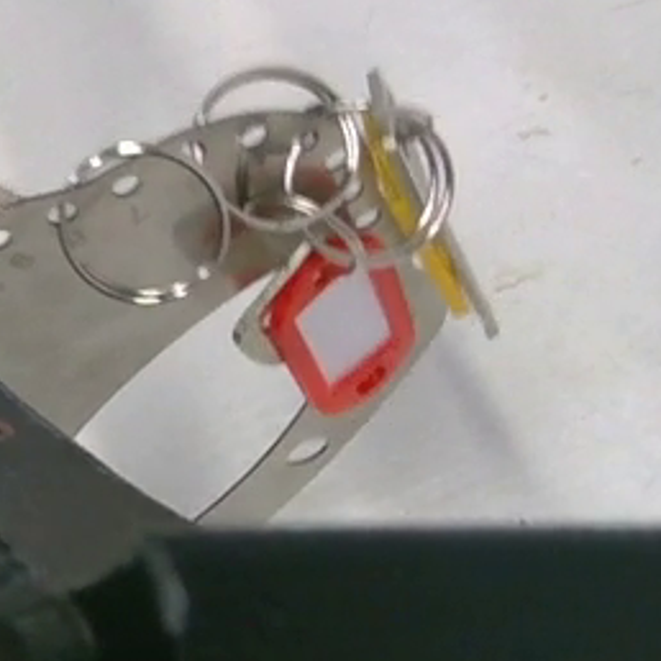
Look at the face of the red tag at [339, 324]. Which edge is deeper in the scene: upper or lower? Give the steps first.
Normal (right, down, forward): x=0.57, y=0.48, z=-0.67
Result: lower
